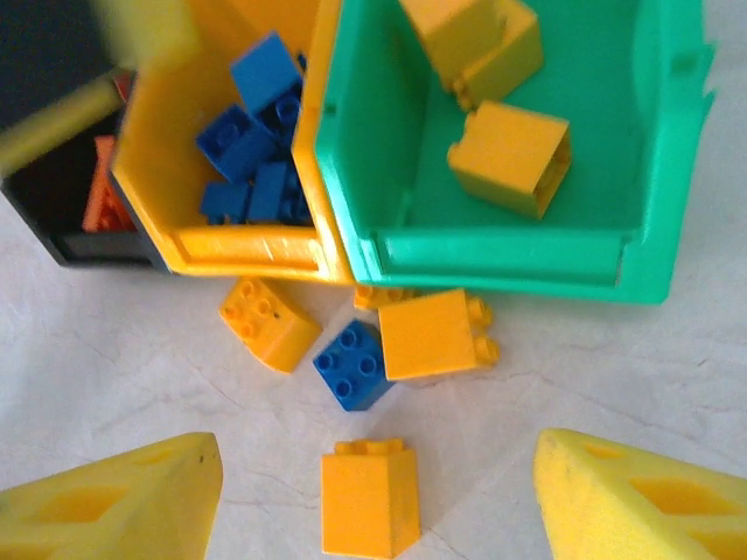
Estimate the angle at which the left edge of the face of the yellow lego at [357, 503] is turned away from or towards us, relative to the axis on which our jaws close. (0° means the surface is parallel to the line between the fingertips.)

Away by 25°.

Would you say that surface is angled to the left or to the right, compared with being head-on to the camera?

Left.

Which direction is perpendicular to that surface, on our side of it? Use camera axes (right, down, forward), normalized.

(-0.43, -0.22, -0.88)

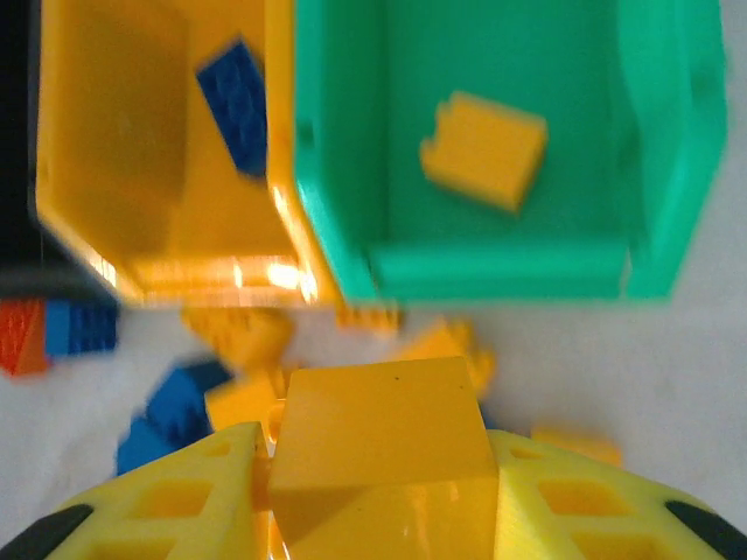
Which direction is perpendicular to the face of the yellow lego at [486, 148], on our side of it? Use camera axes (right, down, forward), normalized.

(-0.30, -0.01, -0.95)

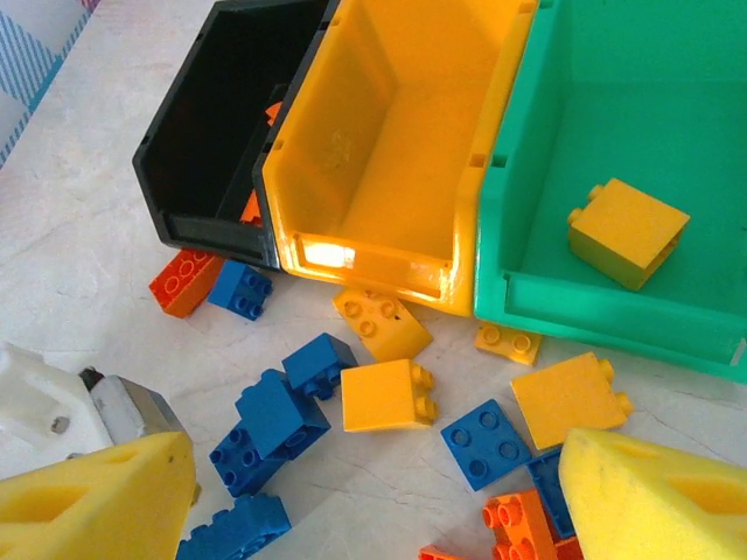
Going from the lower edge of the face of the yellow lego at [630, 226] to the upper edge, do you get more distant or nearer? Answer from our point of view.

More distant.

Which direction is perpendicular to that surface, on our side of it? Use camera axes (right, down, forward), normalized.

(-0.37, -0.33, -0.87)

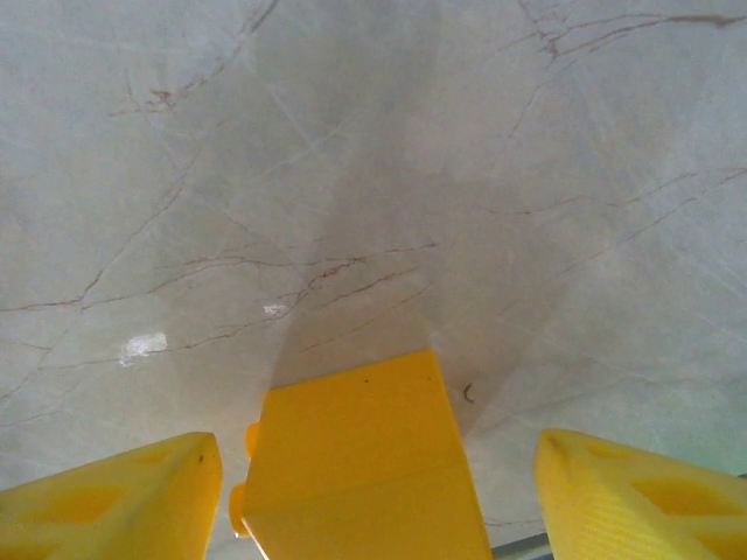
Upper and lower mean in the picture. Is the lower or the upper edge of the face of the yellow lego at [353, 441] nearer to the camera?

Lower.

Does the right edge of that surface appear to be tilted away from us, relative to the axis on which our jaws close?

No.

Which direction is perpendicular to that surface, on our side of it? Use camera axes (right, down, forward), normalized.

(-0.25, -0.82, -0.52)

